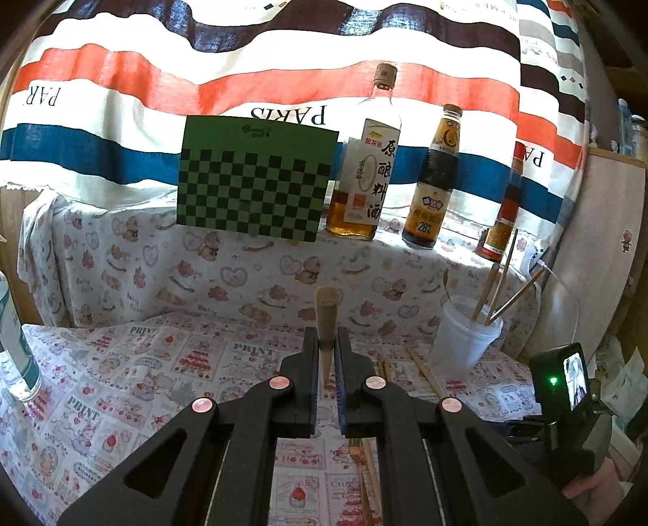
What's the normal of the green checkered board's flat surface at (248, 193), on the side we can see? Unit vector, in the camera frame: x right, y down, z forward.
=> (0.11, 0.44, -0.89)
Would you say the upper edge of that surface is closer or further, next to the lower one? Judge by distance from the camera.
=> closer
